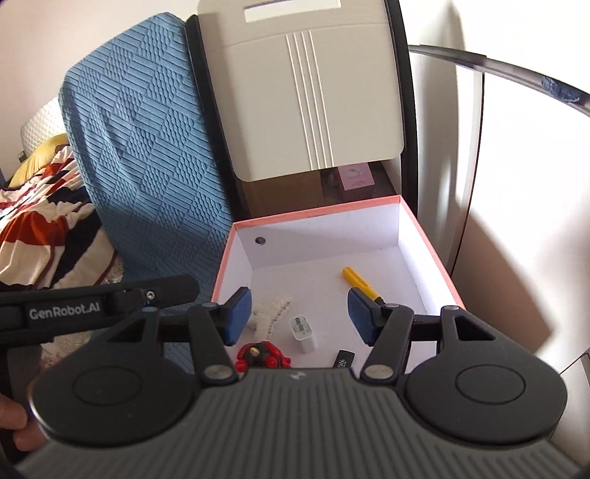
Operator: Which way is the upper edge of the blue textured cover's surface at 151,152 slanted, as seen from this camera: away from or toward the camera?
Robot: Toward
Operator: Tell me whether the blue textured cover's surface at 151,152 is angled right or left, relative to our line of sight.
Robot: Left
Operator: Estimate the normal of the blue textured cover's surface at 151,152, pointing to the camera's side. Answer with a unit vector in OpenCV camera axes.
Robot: (-0.10, 0.56, -0.82)
